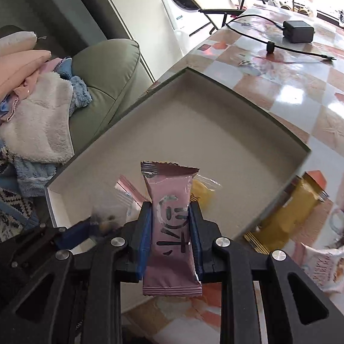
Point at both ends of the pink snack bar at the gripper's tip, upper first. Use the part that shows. 170,161 and 171,297
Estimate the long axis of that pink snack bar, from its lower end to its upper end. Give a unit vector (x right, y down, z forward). x=-0.01, y=-0.95, z=0.30
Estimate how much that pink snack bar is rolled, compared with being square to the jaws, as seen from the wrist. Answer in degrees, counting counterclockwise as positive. 1
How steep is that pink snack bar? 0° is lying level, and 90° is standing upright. 4 degrees
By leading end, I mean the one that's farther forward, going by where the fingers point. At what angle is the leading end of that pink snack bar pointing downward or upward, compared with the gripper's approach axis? Up by 54 degrees
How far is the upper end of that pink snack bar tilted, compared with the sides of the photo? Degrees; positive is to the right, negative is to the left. -1
